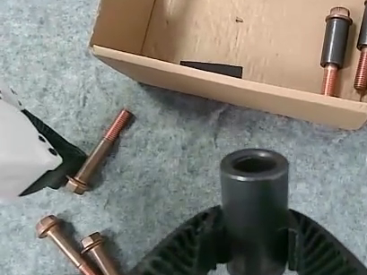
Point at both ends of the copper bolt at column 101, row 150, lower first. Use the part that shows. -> column 72, row 191 and column 128, row 110
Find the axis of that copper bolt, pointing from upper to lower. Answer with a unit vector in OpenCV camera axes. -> [-0.54, 0.84, -0.05]
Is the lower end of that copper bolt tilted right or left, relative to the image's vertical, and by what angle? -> 35 degrees left.
